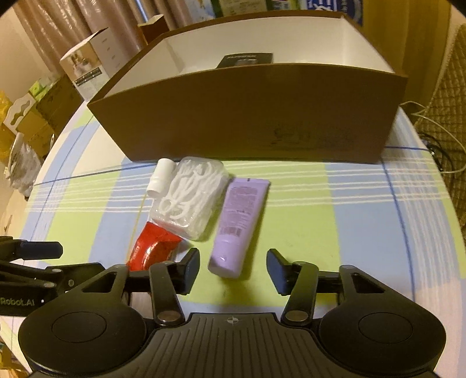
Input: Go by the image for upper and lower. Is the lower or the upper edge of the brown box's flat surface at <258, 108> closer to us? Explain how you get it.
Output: Normal (right, down, forward): x=-0.18, y=0.85, z=-0.50
Result: The upper edge.
